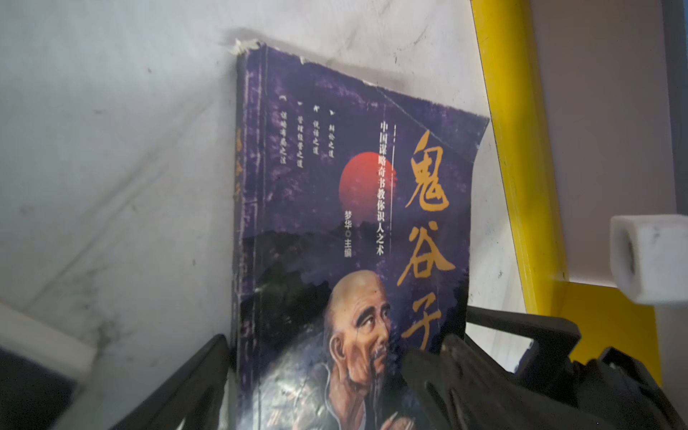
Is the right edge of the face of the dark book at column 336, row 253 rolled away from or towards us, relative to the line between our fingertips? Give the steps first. Normal (right, down, forward): x=0.55, y=-0.01, z=-0.83
Line between the fingertips: x=1.00, y=0.00, z=0.04
Result: away
